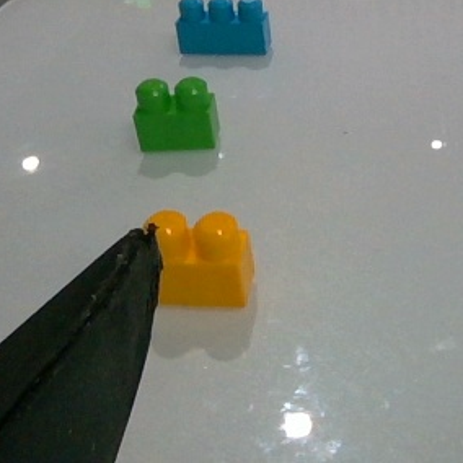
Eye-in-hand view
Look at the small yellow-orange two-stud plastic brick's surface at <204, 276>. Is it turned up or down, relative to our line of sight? Down
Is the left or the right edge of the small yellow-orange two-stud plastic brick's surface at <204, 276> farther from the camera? Left
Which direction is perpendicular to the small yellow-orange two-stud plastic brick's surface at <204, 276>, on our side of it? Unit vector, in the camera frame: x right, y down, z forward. x=-0.19, y=0.60, z=-0.78
